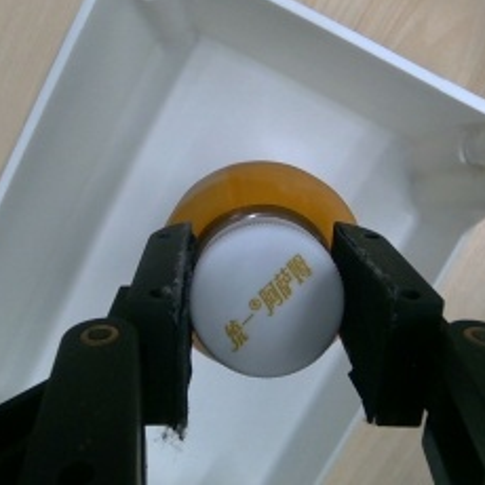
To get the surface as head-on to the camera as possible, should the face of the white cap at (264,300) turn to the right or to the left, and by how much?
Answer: Turn it 5° to the left.
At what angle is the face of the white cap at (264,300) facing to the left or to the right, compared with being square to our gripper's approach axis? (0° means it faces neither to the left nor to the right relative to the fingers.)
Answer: 0°.
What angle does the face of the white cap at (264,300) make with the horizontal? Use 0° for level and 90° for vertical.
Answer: 5°.
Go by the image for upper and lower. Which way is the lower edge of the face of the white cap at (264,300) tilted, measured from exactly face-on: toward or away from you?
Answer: Away from me.
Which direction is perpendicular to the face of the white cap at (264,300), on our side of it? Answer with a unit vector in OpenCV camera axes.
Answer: x=0.04, y=0.12, z=-0.99
